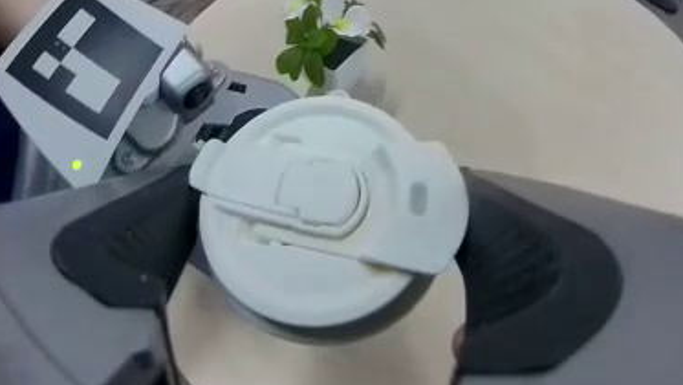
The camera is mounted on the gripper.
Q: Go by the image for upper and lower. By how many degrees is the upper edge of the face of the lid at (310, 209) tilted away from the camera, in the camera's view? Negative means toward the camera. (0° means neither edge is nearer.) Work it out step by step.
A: Normal (right, down, forward): x=-0.01, y=-0.15, z=-0.99
Result: 5
